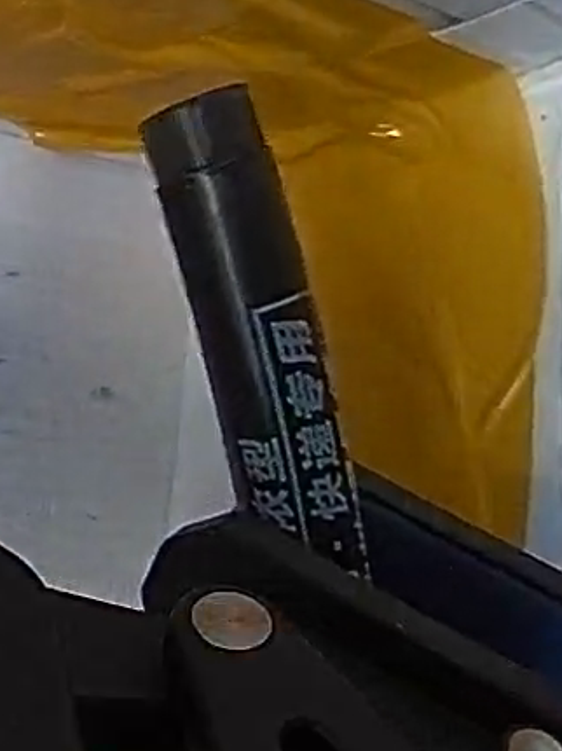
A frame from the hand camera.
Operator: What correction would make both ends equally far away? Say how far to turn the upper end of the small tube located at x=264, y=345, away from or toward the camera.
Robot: turn it away from the camera by 7 degrees
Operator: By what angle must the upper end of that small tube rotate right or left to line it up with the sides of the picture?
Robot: turn it right by 15 degrees
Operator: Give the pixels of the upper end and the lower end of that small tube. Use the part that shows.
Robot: x=188, y=99 and x=318, y=595
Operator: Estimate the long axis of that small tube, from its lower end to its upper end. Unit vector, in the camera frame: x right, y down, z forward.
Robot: (-0.29, -0.95, -0.15)
